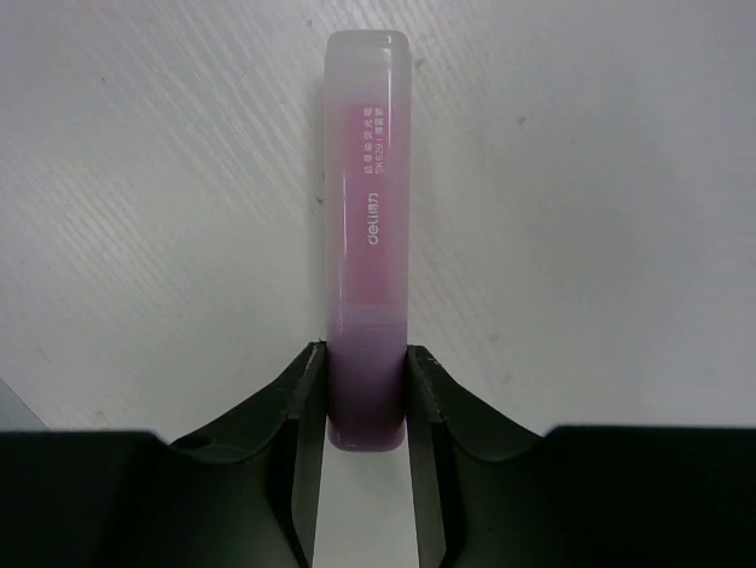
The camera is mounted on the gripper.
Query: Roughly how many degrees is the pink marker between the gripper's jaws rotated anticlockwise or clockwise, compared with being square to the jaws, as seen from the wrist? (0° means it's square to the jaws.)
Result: clockwise by 1°
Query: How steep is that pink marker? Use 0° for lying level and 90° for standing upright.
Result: 8°
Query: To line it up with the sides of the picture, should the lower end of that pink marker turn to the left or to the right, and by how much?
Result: 0°
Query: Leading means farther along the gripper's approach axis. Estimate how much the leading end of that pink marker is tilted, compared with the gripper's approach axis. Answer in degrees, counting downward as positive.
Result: -46
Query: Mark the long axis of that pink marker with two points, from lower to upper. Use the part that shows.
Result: (364, 450) and (368, 30)
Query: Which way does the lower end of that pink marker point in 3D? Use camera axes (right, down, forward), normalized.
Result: (-0.01, 1.00, 0.07)
